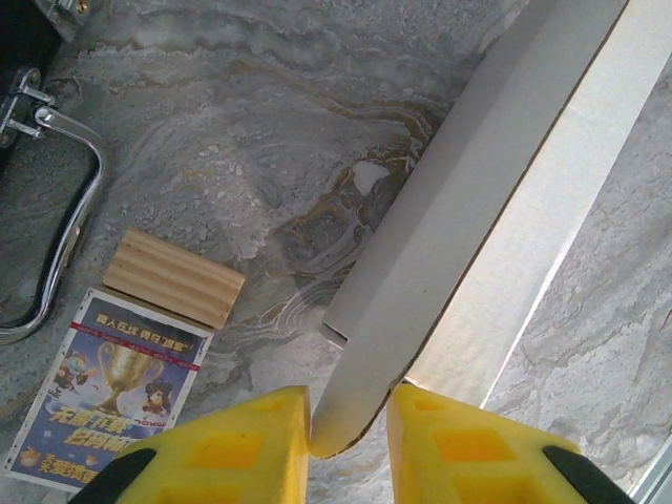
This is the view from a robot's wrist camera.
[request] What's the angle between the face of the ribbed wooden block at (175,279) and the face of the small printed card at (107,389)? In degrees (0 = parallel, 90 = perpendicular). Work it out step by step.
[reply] Normal (right, down, forward): [0.25, 0.00, -0.97]
Other normal: [0.24, 0.01, -0.97]
Result: 1°
